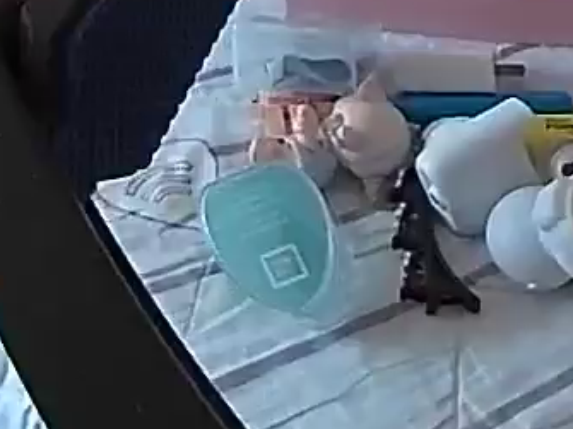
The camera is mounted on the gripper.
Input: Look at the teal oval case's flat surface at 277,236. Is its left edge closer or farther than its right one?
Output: Farther
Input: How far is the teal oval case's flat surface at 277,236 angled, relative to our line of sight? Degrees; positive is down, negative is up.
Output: -18
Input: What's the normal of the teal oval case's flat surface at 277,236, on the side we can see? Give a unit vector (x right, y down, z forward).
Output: [-0.34, -0.31, -0.89]
